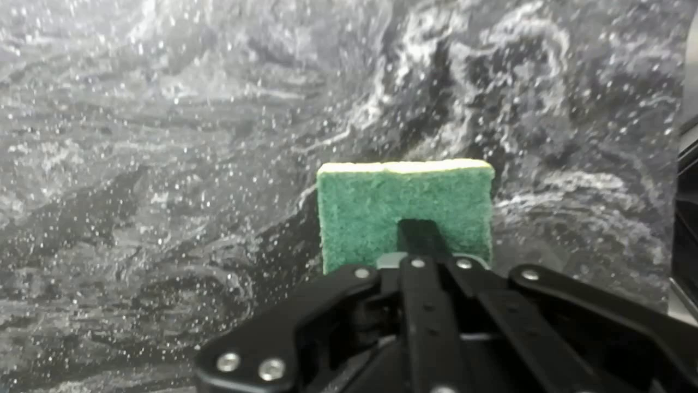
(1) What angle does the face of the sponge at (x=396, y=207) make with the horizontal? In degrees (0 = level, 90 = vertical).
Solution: 3°
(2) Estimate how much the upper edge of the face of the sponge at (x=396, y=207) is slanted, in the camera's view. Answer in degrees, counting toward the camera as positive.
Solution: 22
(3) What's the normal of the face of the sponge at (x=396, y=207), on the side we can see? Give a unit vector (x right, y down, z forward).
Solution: x=-0.13, y=0.34, z=-0.93
